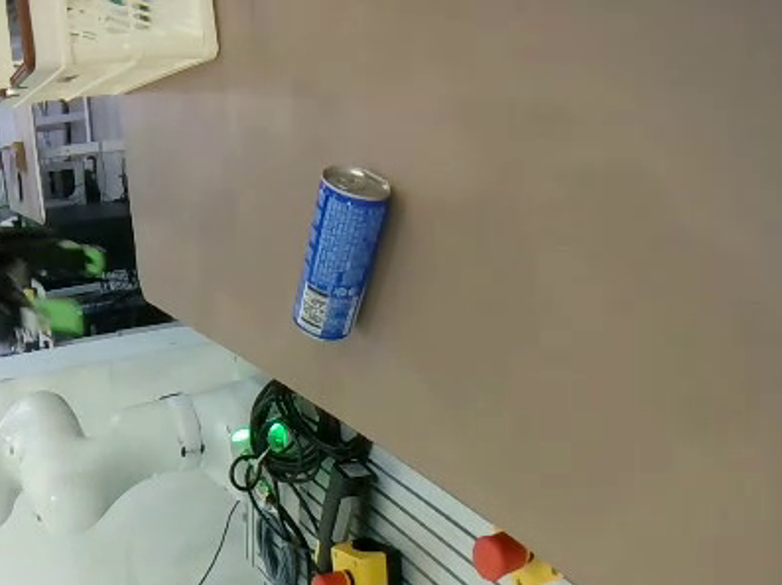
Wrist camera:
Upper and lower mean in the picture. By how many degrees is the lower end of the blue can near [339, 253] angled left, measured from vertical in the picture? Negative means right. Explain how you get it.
Ends: lower [317, 338]; upper [360, 167]
Result: 14
